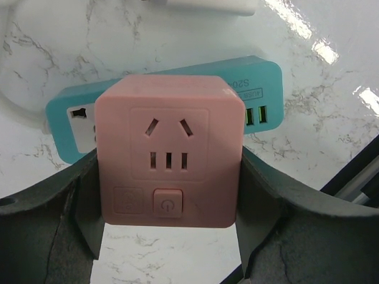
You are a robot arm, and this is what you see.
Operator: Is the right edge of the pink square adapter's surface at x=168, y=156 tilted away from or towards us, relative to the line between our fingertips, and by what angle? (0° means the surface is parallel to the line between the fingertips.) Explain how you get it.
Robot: Normal (right, down, forward): x=0.03, y=0.31, z=-0.95
Line between the fingertips: x=1.00, y=-0.01, z=0.05
Result: 1° towards
